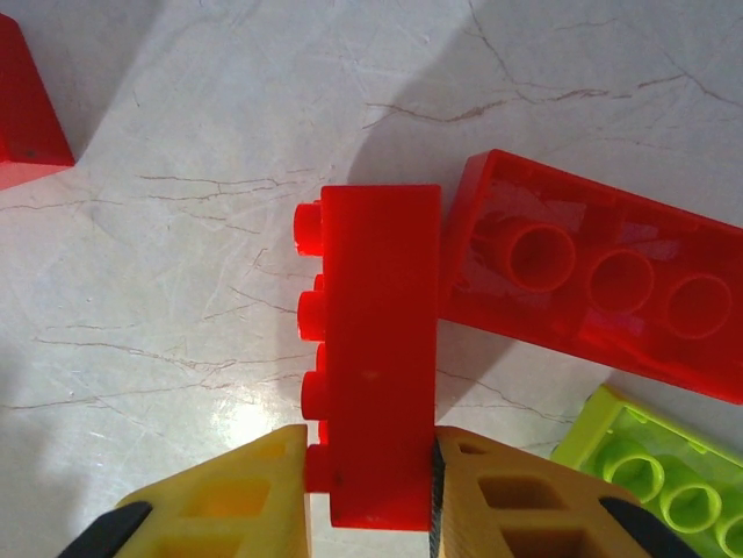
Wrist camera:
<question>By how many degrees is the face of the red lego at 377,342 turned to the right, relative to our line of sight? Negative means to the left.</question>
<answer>-2</answer>
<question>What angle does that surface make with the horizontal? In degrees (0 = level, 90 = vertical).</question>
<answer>3 degrees</answer>
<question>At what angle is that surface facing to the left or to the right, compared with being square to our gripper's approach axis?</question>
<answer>To the left by 2 degrees</answer>
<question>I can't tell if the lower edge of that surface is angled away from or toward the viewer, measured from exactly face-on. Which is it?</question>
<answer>Away from the viewer</answer>
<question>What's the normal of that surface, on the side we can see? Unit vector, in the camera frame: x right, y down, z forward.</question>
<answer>[-0.04, 0.18, -0.98]</answer>
